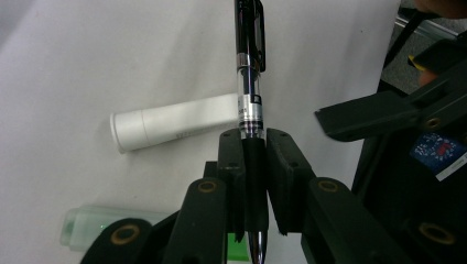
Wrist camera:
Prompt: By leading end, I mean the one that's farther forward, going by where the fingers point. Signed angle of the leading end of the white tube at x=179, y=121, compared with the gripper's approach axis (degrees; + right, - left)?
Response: 73

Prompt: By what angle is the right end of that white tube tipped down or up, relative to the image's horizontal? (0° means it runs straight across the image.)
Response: Up by 12 deg

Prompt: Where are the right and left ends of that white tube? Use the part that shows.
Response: x=240, y=109 and x=113, y=135

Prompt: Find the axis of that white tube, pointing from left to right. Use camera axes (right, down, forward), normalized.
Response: [0.95, -0.22, 0.24]

